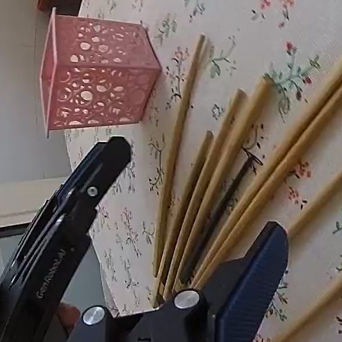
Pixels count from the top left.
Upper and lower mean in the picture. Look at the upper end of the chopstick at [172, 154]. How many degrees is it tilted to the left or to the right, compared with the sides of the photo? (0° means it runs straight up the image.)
11° right
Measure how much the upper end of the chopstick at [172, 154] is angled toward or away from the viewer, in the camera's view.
32° toward
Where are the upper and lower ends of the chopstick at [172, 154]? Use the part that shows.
[205, 35] and [157, 276]
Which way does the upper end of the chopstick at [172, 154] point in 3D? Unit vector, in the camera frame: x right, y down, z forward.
[0.18, -0.84, -0.51]
